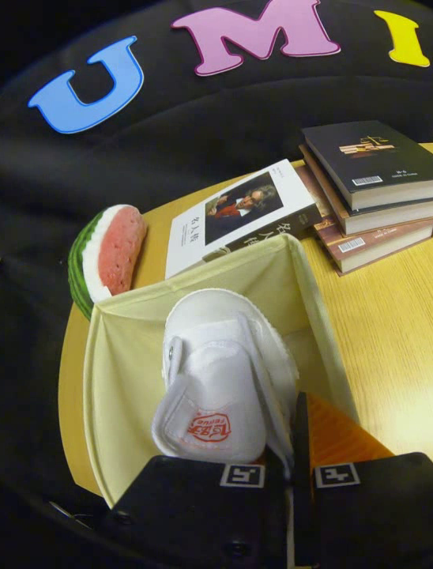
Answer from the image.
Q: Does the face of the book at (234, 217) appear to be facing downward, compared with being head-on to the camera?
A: No
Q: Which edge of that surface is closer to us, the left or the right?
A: The right edge
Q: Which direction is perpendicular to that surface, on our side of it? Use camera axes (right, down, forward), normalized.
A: [-0.60, -0.43, -0.68]
